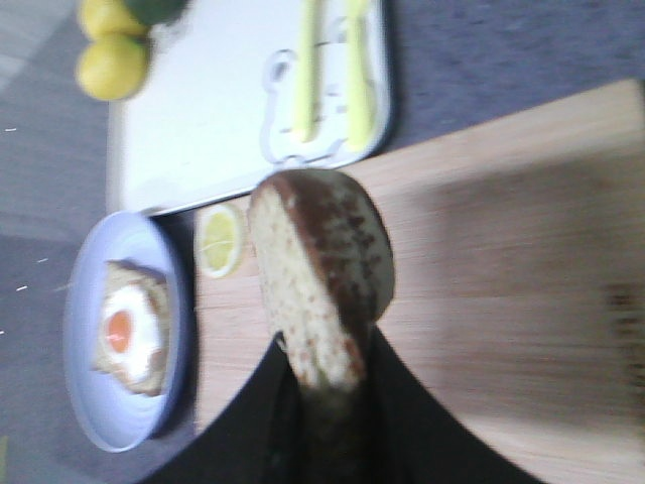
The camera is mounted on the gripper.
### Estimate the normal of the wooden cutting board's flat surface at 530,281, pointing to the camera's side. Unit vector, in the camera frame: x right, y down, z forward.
[-0.68, -0.13, -0.73]

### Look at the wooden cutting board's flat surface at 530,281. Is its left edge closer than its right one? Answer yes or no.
no

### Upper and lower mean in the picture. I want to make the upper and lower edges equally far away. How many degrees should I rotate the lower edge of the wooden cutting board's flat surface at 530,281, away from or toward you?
turn it away from me by 4 deg

